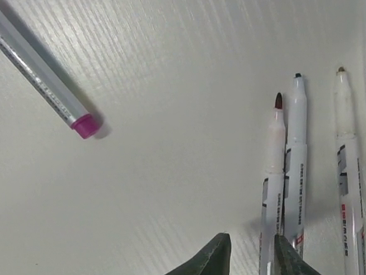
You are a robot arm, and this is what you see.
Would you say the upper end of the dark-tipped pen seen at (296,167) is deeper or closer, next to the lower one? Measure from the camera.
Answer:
Closer
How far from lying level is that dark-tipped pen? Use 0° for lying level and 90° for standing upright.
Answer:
4 degrees
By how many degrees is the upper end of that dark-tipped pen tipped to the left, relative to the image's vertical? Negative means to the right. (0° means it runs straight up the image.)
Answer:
-2
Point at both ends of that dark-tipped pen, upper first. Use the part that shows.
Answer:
(299,73) and (293,256)
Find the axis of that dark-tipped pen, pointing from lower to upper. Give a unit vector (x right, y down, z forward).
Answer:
x=-0.04, y=-1.00, z=-0.08
